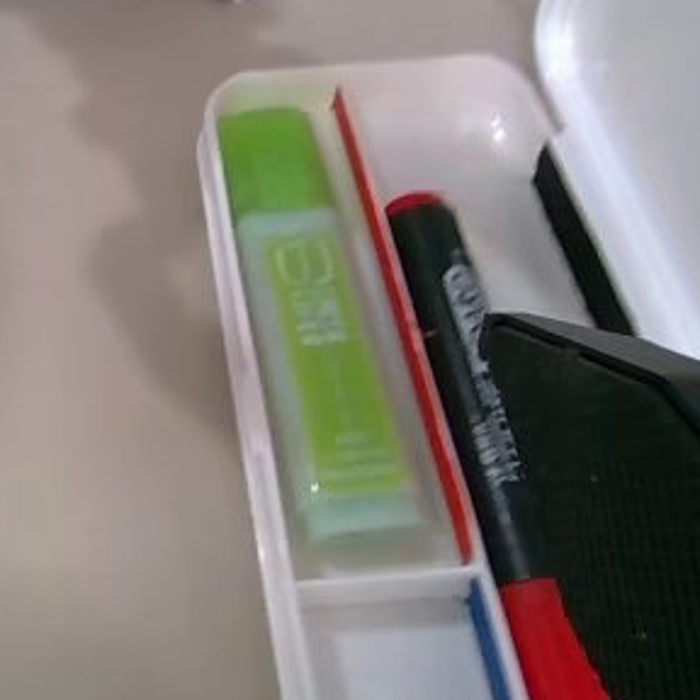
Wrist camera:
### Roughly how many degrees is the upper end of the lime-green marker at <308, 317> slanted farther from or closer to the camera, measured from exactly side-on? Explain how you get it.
Ends: upper <256, 108>; lower <361, 535>
Axis, lower to upper (right, down, forward): [-0.22, -0.88, 0.42]
Result: Farther by 29°

